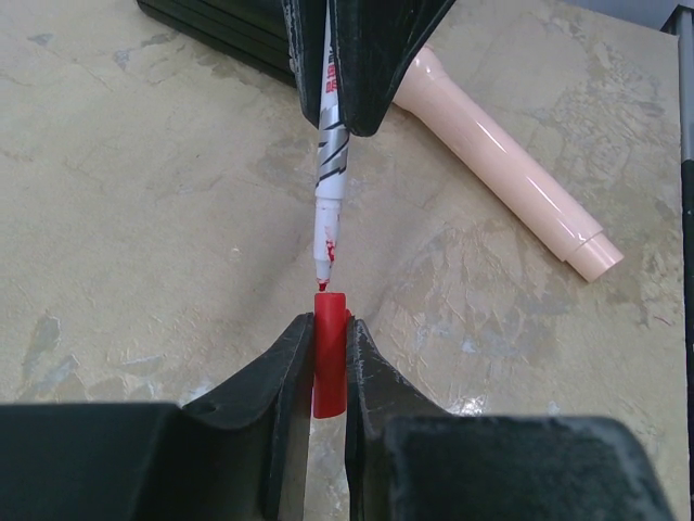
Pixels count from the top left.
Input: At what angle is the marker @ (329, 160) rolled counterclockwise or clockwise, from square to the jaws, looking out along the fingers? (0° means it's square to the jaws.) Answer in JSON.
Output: {"direction": "CW", "degrees": 2}
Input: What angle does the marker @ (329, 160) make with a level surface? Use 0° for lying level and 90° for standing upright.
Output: 48 degrees
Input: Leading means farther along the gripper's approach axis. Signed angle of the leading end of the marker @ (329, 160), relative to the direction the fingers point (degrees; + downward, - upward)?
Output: -58
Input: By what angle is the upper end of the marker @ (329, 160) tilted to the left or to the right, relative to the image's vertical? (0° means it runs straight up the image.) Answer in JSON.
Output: {"direction": "right", "degrees": 1}
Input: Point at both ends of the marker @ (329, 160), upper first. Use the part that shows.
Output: (332, 10) and (326, 291)
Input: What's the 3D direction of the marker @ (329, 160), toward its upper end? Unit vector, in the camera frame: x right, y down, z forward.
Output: x=0.03, y=-0.96, z=-0.27
